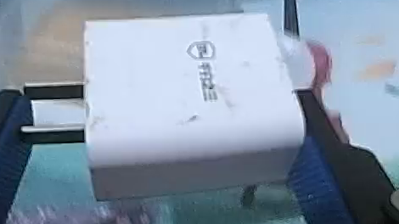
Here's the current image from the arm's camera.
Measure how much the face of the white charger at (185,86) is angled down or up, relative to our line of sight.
33 degrees up
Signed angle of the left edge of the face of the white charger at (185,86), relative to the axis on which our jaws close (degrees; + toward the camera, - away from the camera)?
-2
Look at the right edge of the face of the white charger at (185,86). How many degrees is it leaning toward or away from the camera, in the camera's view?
1 degree away
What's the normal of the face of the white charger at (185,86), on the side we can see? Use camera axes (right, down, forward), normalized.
(0.04, -0.50, -0.87)
